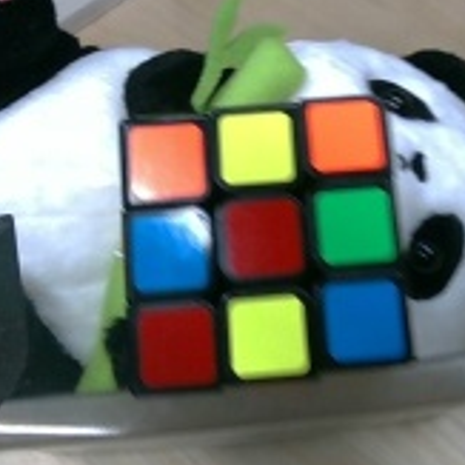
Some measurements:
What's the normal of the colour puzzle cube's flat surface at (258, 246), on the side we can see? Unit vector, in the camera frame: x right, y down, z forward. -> x=-0.05, y=-0.09, z=-0.99
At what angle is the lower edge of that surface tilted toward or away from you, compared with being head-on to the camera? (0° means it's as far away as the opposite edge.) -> 4° toward me
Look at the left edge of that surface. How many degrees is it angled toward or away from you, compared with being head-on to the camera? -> 1° away from me
